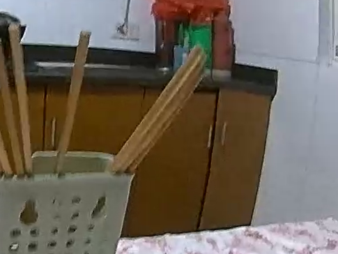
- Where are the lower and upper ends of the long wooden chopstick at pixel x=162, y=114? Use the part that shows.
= x=116, y=174 and x=206, y=52
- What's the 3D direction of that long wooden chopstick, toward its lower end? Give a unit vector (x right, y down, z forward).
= (-0.61, 0.76, 0.19)
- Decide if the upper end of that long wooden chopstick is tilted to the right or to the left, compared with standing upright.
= right
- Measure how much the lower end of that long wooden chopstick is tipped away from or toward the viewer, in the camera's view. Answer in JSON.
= {"direction": "away", "degrees": 11}
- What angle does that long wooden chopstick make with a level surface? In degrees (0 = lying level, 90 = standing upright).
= 59°
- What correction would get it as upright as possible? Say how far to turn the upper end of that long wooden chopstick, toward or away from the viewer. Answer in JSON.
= {"turn": "away", "degrees": 5}
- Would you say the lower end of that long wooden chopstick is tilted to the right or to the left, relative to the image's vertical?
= left
